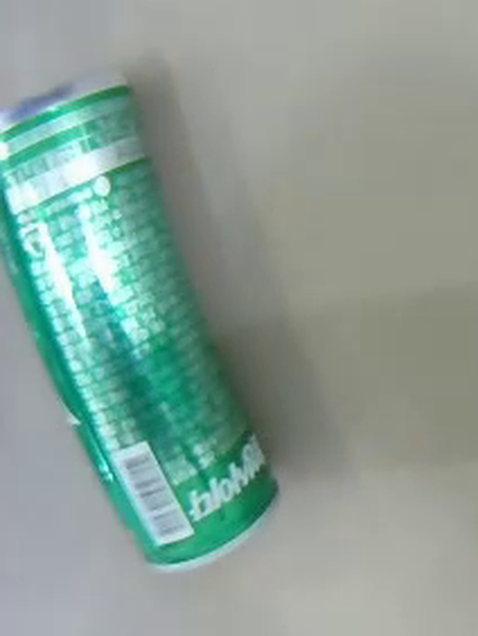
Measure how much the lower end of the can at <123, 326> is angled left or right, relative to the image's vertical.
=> Right by 18°.
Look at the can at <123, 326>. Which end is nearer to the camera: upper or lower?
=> Upper.
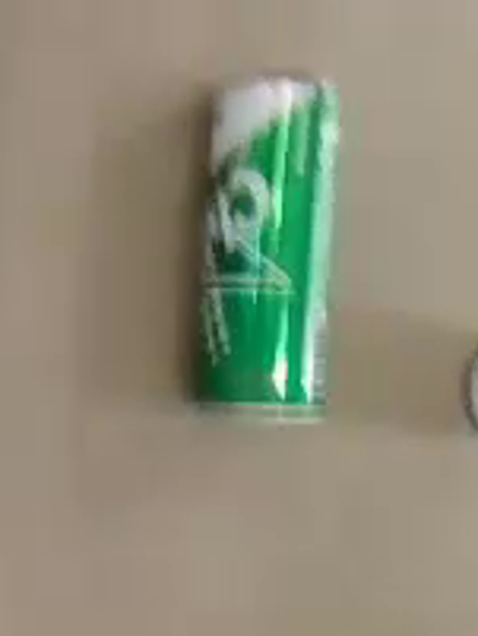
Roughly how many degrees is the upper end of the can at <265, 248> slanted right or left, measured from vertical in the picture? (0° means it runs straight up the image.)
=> Right by 4°.
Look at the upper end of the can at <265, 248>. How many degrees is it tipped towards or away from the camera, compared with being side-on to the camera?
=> Away by 6°.
